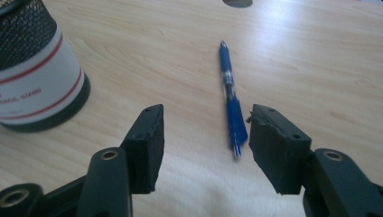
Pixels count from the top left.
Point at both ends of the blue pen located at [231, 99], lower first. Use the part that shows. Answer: [242, 156] and [220, 41]
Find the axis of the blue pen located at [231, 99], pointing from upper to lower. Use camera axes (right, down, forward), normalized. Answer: x=0.04, y=0.83, z=-0.55
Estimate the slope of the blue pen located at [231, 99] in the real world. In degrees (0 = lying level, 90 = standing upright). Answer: 2°
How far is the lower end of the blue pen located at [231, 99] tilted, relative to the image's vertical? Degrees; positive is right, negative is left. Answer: 10
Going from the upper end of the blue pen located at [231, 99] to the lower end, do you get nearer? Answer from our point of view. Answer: Yes
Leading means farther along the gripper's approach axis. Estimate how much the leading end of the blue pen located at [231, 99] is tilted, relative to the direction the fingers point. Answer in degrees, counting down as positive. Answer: -39
